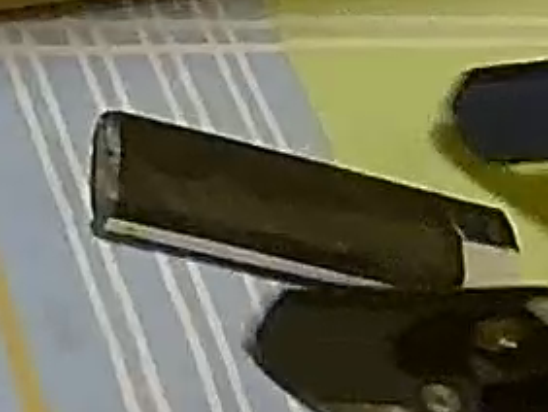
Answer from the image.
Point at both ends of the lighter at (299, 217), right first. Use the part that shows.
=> (512, 260) and (85, 175)
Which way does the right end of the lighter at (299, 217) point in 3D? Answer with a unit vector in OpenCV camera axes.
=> (0.90, 0.18, 0.39)
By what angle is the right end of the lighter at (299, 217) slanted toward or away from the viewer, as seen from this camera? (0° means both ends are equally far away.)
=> Away by 25°.
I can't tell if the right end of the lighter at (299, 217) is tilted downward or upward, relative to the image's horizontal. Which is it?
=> Down.
